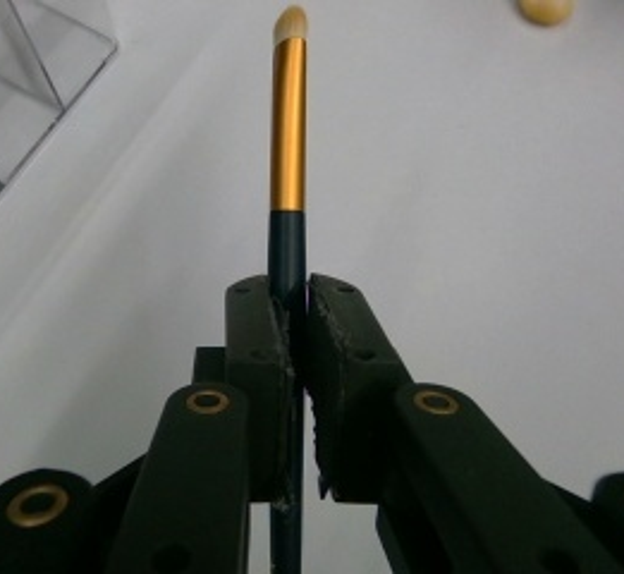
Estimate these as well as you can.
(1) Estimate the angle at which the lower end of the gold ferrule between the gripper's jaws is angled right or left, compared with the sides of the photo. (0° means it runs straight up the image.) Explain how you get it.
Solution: Ends: lower (287, 209); upper (290, 39)
Result: Left by 1 degree.
